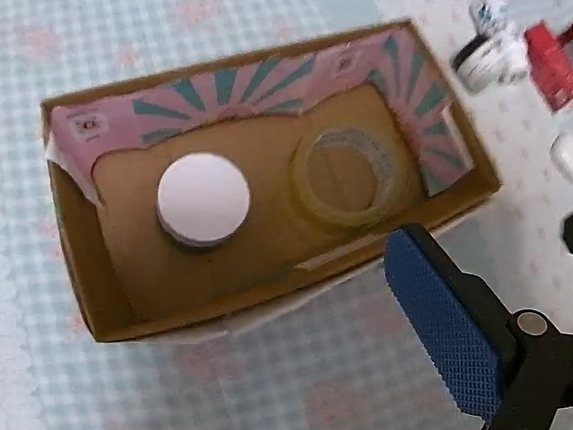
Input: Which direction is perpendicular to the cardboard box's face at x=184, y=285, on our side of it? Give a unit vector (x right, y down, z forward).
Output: x=0.19, y=-0.24, z=-0.95
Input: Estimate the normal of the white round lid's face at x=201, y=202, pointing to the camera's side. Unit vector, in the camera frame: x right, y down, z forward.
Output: x=0.23, y=-0.20, z=-0.95
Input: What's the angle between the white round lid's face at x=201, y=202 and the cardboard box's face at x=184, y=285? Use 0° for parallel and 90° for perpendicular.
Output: 3 degrees.
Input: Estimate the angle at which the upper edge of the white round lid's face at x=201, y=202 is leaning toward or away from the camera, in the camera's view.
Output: 13 degrees away.
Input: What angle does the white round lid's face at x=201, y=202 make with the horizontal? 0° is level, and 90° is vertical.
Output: 2 degrees.
